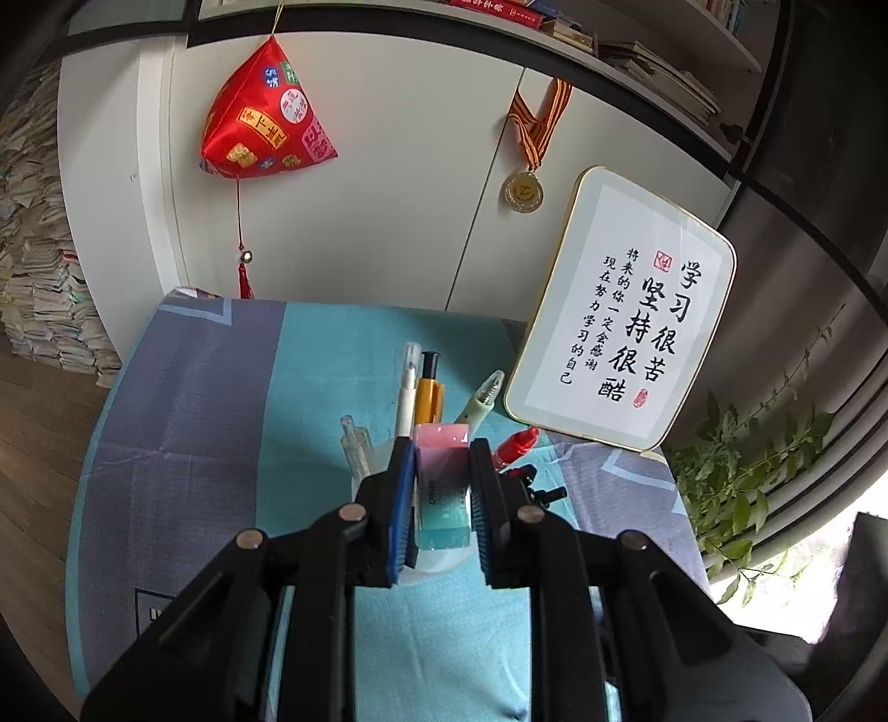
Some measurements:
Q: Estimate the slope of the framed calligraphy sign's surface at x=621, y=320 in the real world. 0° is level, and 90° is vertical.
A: 65°
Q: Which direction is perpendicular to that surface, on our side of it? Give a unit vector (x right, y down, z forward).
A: (-0.06, 0.34, -0.94)
